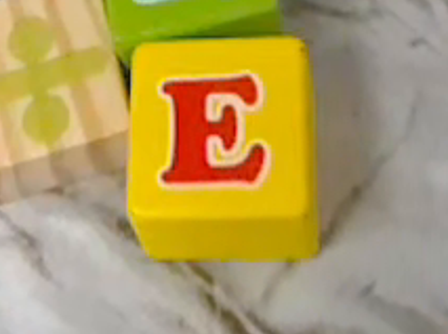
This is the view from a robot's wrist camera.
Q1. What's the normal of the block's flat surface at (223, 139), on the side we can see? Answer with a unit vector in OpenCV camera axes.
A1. (-0.14, -0.36, -0.92)

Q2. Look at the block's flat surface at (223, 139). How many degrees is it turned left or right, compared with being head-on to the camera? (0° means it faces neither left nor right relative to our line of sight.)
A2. 8° left

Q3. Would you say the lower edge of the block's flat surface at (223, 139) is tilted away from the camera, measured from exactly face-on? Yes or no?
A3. no

